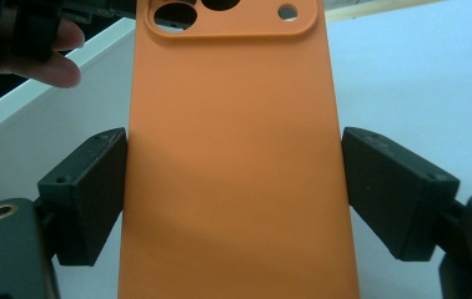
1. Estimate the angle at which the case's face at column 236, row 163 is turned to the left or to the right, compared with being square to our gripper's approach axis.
To the left by 4 degrees.
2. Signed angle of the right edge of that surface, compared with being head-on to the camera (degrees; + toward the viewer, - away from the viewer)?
-2
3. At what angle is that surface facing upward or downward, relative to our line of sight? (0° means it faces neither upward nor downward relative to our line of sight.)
Upward by 8 degrees.
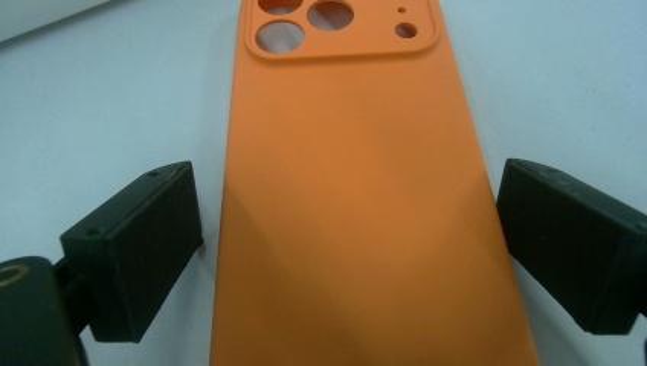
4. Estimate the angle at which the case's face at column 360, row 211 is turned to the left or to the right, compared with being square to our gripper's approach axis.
To the left by 1 degree.
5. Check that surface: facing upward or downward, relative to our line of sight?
Upward.
